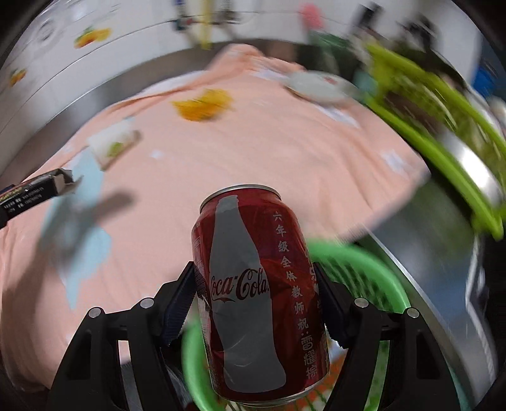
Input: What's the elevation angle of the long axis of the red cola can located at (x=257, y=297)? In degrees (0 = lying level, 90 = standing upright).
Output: 6 degrees.
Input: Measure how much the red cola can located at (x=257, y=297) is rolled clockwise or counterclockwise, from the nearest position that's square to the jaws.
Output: 16 degrees CCW.
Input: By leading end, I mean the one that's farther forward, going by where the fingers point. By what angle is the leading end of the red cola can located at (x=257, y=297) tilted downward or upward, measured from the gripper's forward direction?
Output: 48 degrees up.
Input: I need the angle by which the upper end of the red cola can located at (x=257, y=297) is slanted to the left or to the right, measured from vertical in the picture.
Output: 13 degrees left.
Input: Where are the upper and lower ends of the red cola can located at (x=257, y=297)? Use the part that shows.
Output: (x=234, y=186) and (x=283, y=403)
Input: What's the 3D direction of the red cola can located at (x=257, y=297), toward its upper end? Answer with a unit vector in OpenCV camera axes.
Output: x=-0.21, y=-0.85, z=0.48
